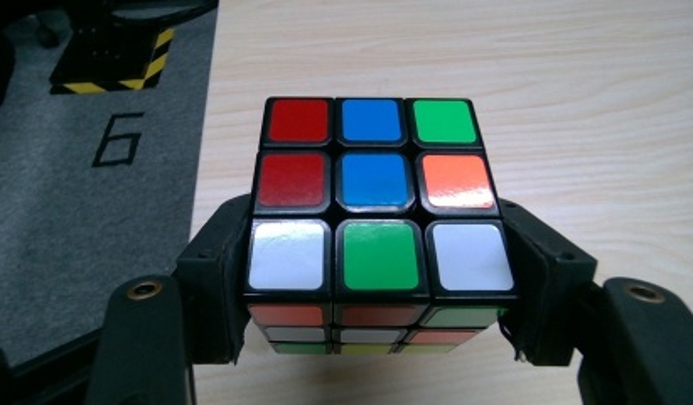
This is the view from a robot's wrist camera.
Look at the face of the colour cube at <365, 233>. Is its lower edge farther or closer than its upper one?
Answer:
Closer
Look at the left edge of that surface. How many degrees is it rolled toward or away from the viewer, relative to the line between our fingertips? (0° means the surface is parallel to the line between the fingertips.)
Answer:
Toward by 1°
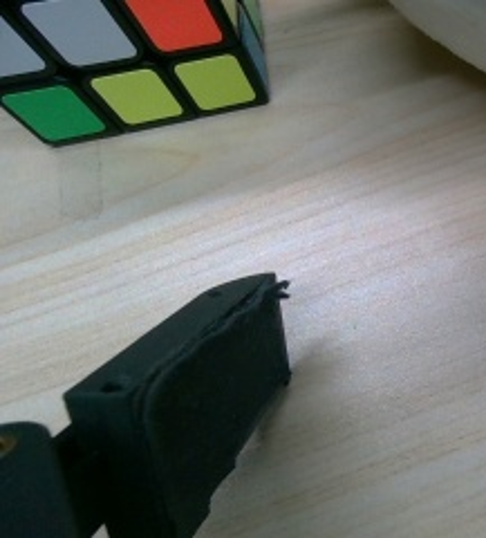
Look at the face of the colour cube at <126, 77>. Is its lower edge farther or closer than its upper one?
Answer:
Farther
